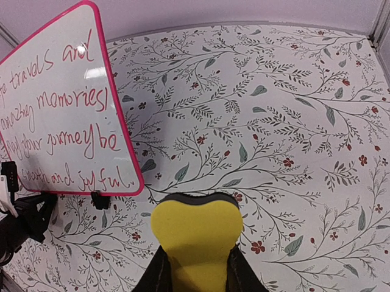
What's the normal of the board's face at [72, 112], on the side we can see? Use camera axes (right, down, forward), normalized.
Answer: x=-0.18, y=0.38, z=-0.91
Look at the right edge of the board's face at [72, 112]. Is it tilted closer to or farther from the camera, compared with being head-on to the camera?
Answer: Closer.
